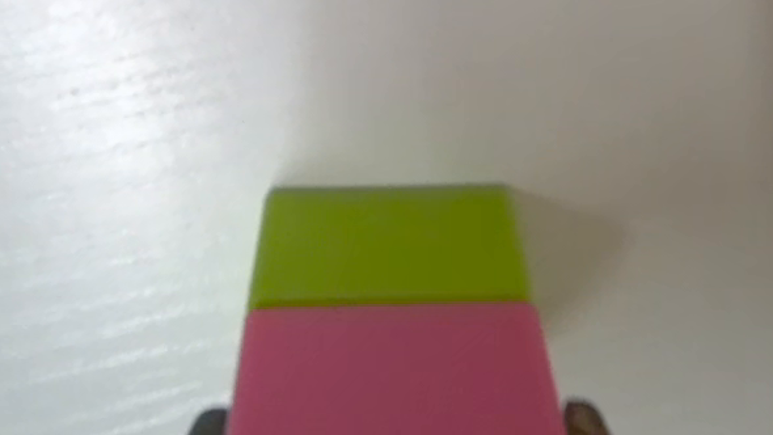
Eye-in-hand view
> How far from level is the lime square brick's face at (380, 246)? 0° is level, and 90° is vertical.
83°.
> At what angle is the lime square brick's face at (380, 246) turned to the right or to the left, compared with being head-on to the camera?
4° to the right.
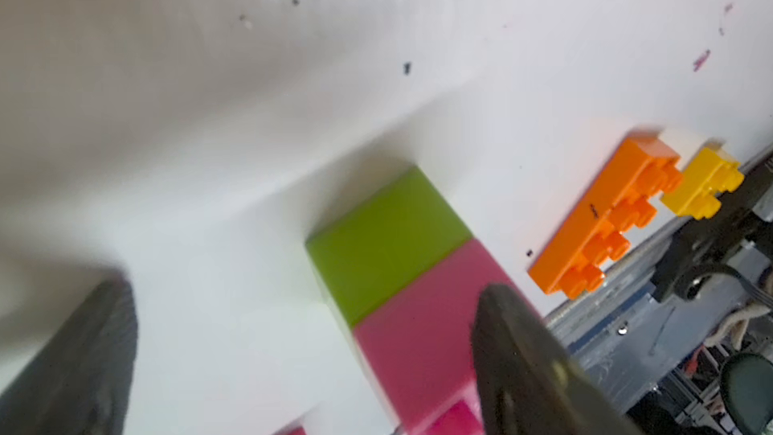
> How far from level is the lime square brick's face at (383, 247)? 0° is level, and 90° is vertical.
87°.
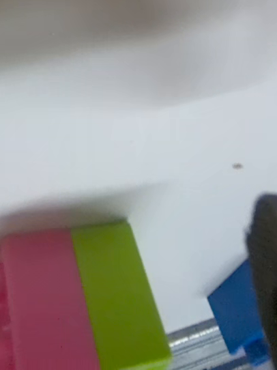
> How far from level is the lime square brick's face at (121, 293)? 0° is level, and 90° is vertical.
88°.
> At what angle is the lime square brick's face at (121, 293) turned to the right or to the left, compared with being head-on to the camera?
20° to the right.
